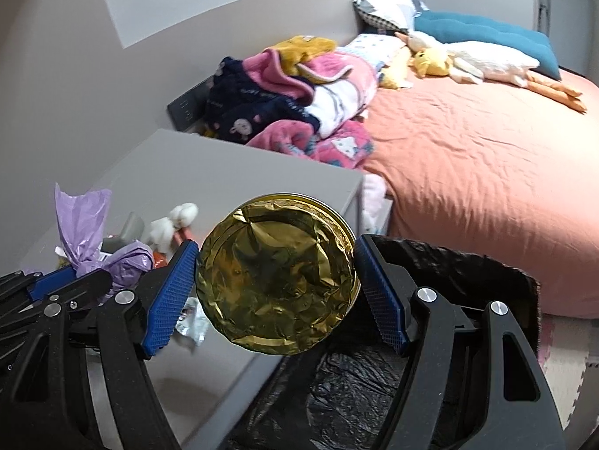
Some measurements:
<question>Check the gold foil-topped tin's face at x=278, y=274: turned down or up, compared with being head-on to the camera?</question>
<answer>Down</answer>
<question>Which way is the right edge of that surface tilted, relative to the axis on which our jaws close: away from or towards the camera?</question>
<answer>Towards</answer>
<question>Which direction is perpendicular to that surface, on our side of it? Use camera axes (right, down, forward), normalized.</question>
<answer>[-0.06, 0.09, -0.99]</answer>
